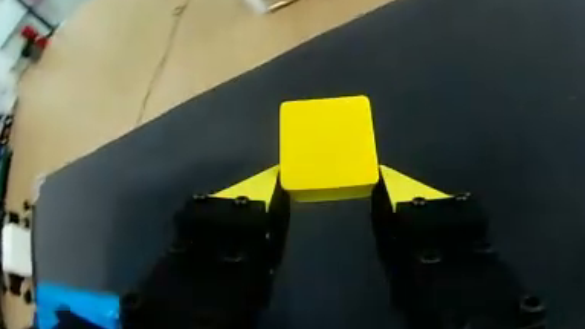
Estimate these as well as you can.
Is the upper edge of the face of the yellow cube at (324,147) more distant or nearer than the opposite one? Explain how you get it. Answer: Normal (right, down, forward): [-0.16, -0.13, -0.98]
Result: more distant
